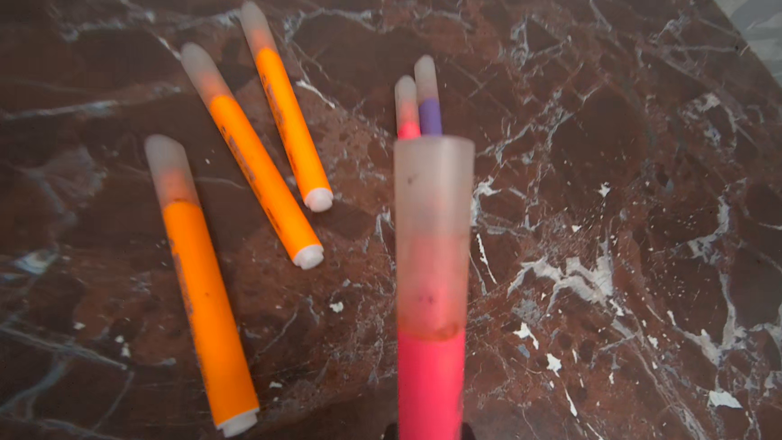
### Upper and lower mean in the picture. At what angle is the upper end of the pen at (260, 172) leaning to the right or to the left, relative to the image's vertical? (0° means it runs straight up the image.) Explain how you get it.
Ends: upper (186, 43); lower (314, 266)
Result: Left by 30 deg.

